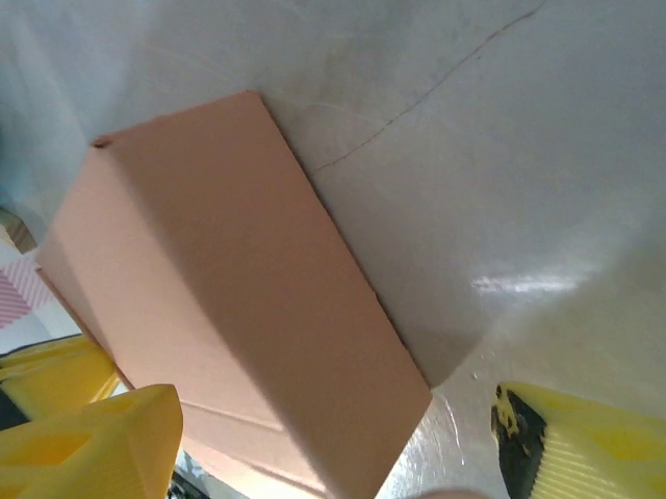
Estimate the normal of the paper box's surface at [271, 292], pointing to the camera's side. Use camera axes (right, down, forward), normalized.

[0.57, -0.13, -0.81]

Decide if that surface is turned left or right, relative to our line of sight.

Right.

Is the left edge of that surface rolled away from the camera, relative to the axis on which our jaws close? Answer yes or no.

No.

